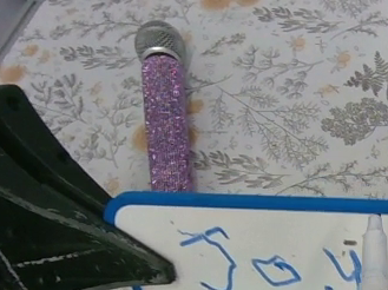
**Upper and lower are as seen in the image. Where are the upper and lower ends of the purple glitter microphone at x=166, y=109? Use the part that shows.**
x=159, y=21 and x=173, y=190

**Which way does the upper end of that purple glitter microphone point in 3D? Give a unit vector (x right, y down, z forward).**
x=-0.05, y=-0.78, z=0.63

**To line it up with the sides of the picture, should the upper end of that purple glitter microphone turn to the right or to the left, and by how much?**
Turn it 5 degrees right.

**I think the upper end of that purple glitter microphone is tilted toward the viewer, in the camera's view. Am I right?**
No.

